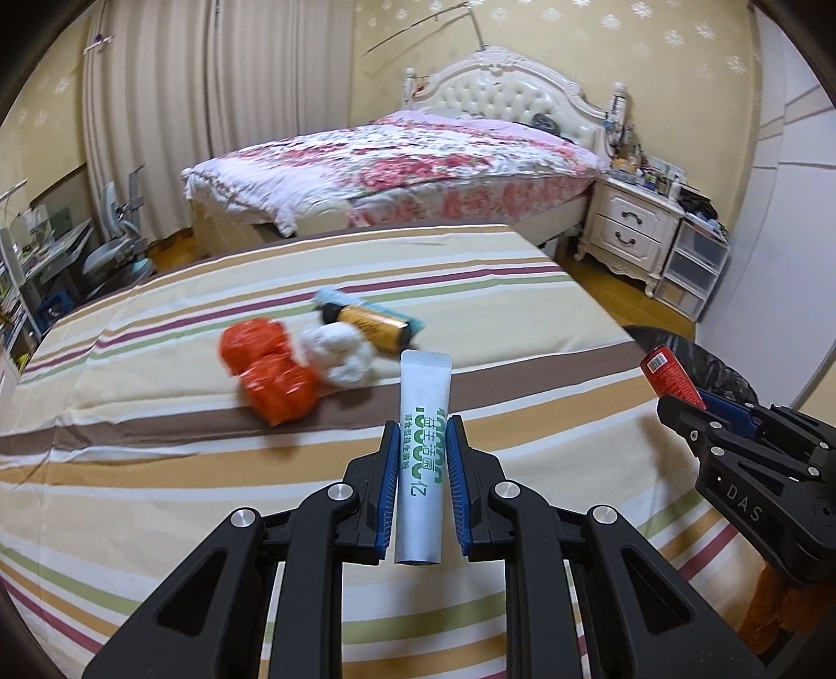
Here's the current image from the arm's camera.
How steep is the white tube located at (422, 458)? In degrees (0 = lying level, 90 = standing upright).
10 degrees.

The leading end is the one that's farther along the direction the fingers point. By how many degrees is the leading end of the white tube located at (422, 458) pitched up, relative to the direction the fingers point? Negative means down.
39

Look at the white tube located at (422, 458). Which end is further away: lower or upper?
The upper end.

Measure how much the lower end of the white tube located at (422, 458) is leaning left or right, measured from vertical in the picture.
Left by 2 degrees.

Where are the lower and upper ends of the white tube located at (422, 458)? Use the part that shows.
(418, 565) and (425, 350)

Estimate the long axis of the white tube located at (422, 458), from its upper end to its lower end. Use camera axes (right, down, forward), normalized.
x=-0.04, y=0.79, z=-0.61

